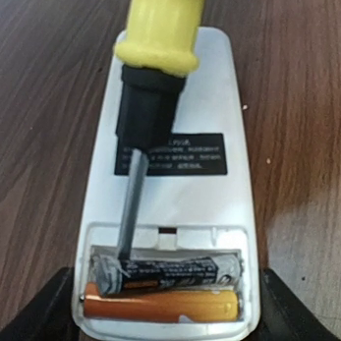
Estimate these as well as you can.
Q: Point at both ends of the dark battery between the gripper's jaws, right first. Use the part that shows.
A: (240, 266) and (93, 278)
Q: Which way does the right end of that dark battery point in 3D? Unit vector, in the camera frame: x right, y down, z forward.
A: x=0.98, y=-0.04, z=0.17
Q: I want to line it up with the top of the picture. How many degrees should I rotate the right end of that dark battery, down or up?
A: turn it down by 5°
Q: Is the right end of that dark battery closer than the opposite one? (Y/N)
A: N
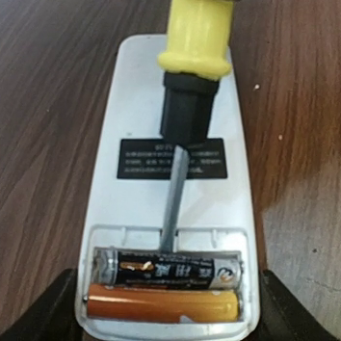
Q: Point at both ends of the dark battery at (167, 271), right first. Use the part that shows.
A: (241, 273) and (94, 265)
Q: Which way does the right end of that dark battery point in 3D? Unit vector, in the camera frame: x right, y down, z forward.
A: x=1.00, y=0.07, z=0.06
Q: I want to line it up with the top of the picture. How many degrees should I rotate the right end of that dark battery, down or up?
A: turn it up by 3°
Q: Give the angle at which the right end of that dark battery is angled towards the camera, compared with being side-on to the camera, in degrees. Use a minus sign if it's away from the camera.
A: -4
